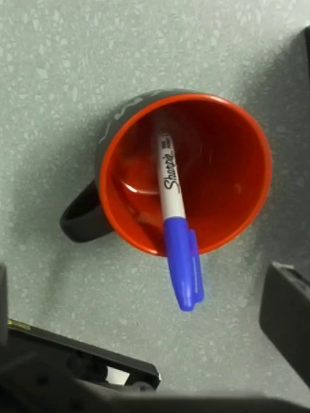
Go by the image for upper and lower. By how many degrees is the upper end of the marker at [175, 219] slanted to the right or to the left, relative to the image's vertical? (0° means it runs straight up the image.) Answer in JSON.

{"direction": "left", "degrees": 10}

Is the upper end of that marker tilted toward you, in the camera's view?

no

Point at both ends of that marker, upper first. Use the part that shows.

[160, 128] and [191, 310]

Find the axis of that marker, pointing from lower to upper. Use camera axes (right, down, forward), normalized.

[-0.13, -0.87, 0.47]

